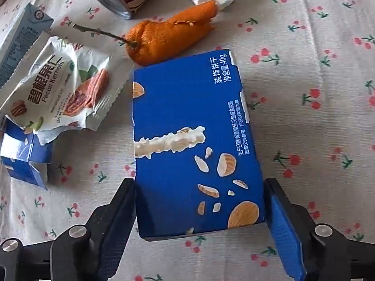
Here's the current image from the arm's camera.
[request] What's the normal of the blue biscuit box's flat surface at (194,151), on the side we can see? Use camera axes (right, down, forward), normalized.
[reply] (-0.18, -0.26, -0.95)
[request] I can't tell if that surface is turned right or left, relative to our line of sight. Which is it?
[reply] left
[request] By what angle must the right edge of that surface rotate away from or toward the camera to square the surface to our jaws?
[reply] turn it away from the camera by 8°
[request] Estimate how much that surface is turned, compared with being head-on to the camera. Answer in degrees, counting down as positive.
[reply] -13
